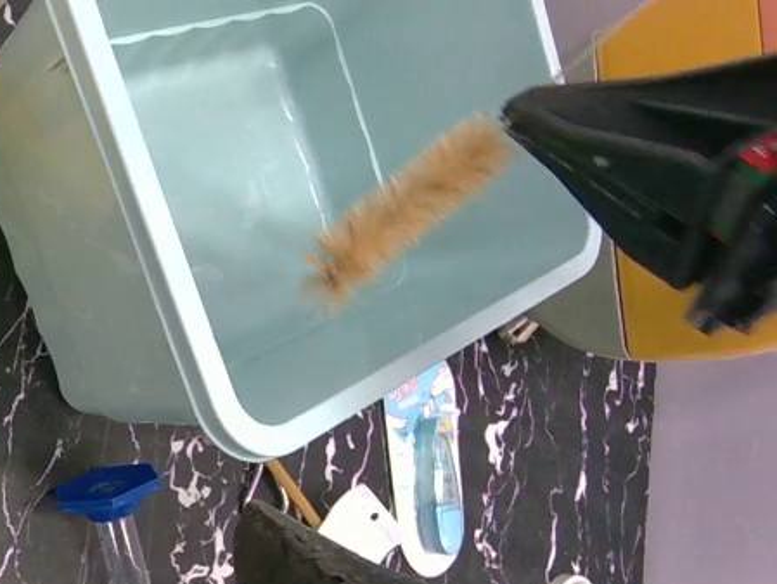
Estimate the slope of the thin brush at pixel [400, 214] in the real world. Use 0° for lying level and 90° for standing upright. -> 26°
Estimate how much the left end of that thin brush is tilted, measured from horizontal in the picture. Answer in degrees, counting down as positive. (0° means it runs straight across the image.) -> 40
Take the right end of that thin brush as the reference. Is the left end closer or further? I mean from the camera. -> closer
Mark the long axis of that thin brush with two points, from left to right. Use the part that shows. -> [309, 290] and [504, 127]
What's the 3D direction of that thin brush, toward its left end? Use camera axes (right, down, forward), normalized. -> (-0.70, 0.62, -0.36)
